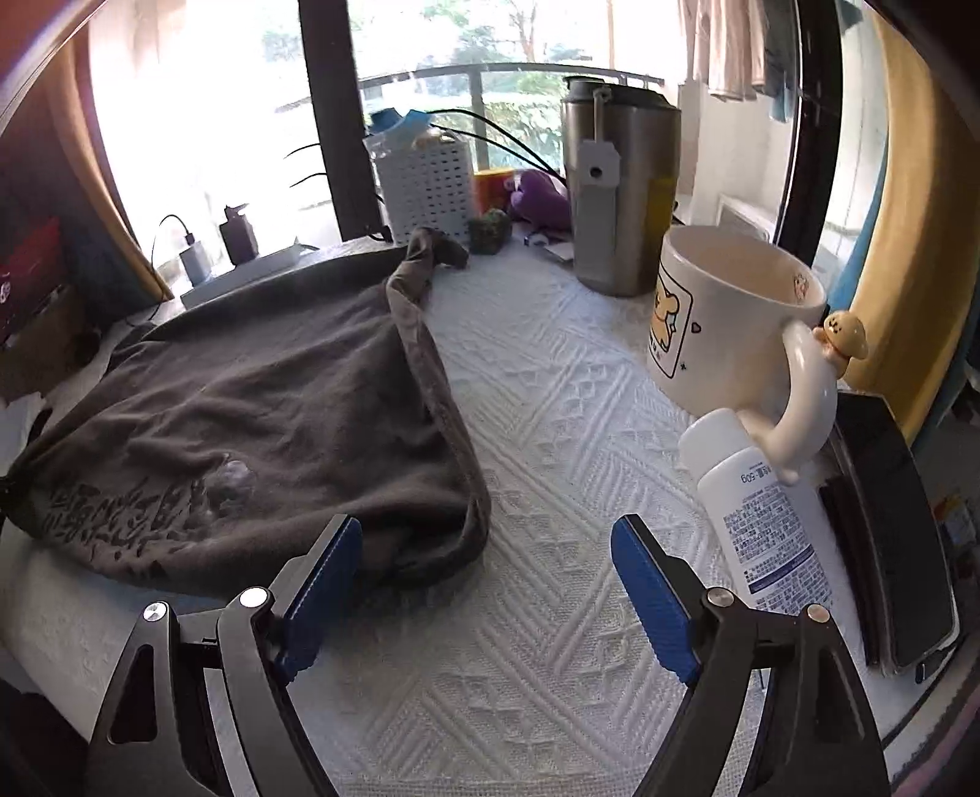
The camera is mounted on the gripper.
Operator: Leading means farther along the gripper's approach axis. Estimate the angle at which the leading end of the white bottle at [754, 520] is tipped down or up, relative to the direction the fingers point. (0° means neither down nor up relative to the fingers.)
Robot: 40 degrees up
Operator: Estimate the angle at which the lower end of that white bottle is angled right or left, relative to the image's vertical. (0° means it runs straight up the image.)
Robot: 21 degrees right
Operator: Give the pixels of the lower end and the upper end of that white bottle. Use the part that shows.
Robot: [789, 629] and [706, 414]
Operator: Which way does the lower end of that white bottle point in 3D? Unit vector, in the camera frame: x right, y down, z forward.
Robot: [0.17, 0.77, -0.62]
